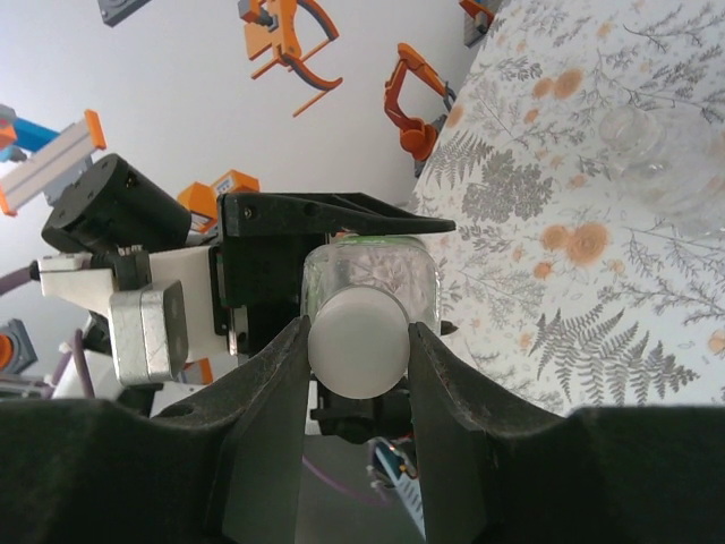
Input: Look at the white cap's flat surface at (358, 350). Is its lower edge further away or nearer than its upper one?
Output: further away
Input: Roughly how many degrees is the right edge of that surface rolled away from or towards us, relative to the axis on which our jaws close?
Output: 0°
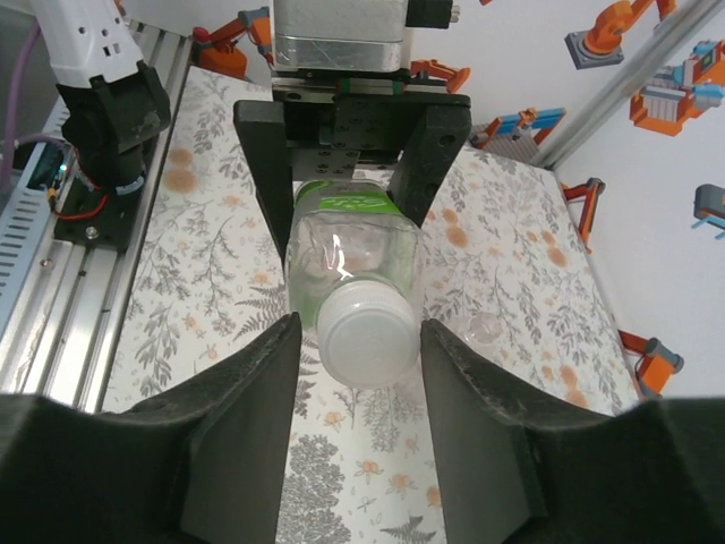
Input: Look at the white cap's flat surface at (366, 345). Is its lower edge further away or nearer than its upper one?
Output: further away
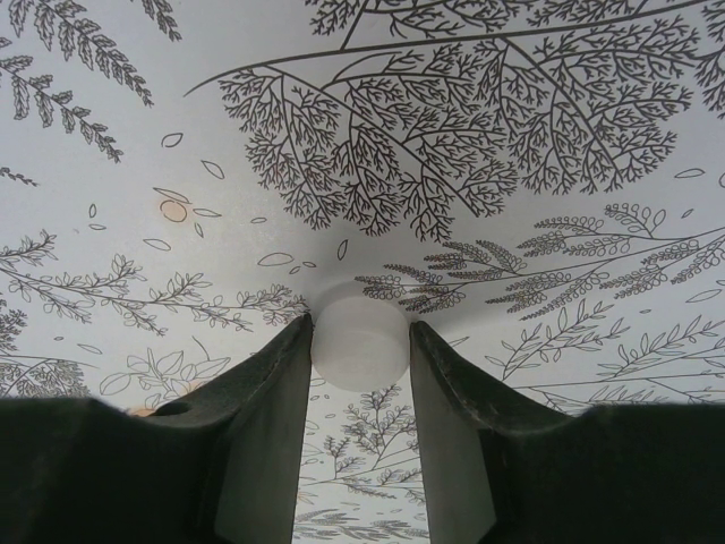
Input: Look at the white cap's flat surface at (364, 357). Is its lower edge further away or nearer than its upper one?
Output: further away
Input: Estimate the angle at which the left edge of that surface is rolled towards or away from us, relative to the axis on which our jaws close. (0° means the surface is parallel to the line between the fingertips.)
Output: towards by 4°
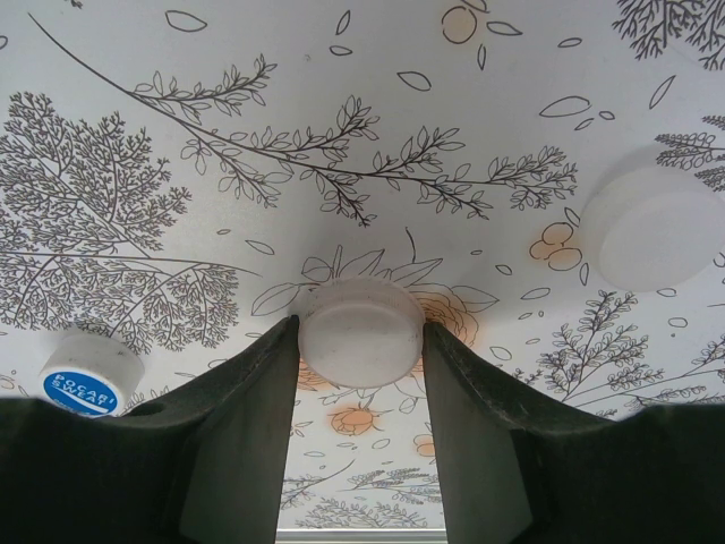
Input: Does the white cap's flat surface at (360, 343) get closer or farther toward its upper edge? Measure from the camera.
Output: closer
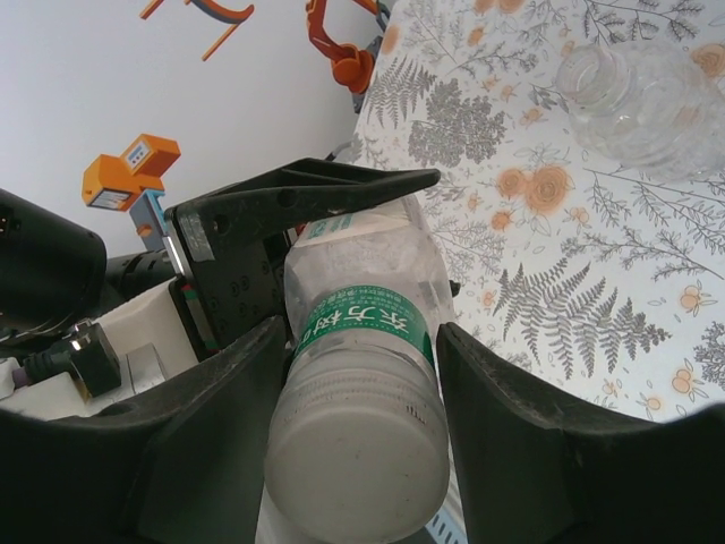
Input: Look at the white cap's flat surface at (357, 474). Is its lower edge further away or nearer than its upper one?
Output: further away
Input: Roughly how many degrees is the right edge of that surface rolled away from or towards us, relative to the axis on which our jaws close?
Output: towards by 5°
